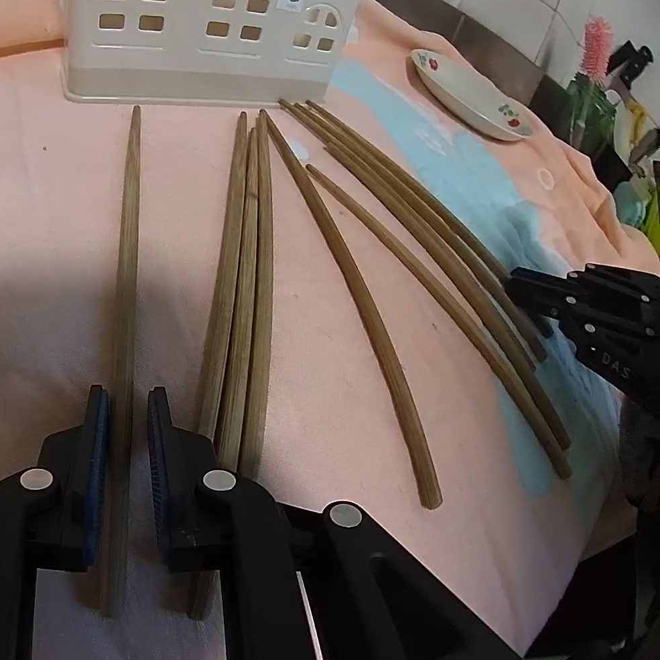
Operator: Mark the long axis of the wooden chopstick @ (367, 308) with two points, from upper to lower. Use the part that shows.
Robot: (265, 121) and (432, 509)
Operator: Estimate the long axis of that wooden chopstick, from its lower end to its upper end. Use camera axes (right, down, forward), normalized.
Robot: [-0.35, -0.87, 0.36]
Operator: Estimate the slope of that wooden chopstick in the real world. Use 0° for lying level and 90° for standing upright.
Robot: 0°
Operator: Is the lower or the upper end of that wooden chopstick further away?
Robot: The upper end
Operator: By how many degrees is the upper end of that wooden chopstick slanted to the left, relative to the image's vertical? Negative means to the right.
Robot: 23
